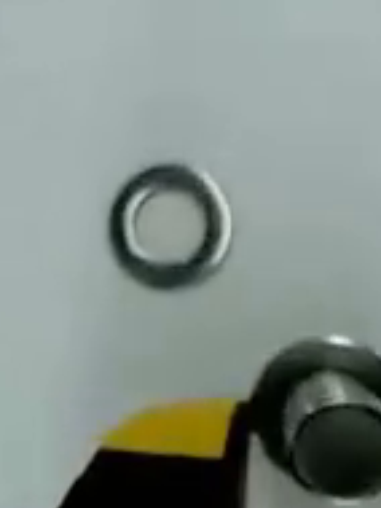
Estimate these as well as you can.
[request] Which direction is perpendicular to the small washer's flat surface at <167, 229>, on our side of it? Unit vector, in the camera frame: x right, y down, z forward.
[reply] (-0.19, -0.15, -0.97)
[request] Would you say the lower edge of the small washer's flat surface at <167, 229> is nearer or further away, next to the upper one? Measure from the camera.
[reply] nearer
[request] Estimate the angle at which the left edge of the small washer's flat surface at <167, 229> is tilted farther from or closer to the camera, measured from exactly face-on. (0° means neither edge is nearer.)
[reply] farther by 13 deg
